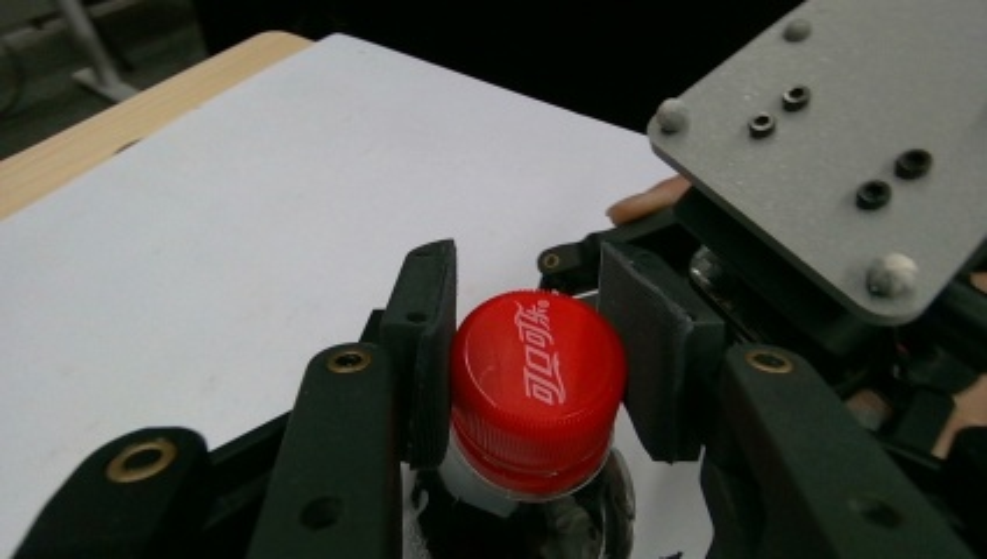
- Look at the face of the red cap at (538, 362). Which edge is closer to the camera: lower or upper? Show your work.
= Normal (right, down, forward): x=0.05, y=-0.69, z=-0.72
Result: Lower
